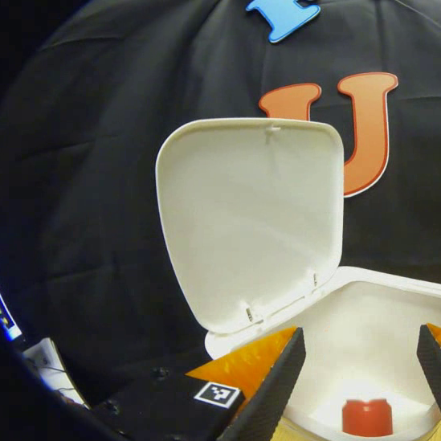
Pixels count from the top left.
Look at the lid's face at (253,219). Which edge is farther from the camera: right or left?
right
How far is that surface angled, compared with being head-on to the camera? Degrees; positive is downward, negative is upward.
14
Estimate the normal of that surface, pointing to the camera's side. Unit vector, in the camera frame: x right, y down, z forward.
[0.47, 0.20, -0.86]
